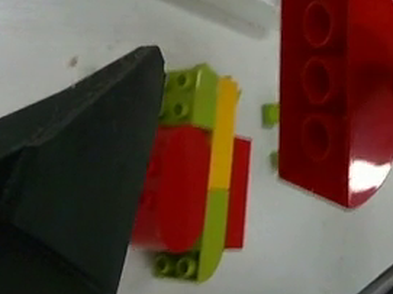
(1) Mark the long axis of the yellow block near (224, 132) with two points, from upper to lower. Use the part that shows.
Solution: (229, 77) and (218, 189)
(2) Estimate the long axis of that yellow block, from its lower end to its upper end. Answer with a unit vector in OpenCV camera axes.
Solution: x=0.09, y=-0.99, z=0.11
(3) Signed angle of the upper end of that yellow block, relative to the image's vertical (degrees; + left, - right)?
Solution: -6
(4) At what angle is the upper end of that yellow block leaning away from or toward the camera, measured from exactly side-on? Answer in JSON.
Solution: {"direction": "away", "degrees": 8}
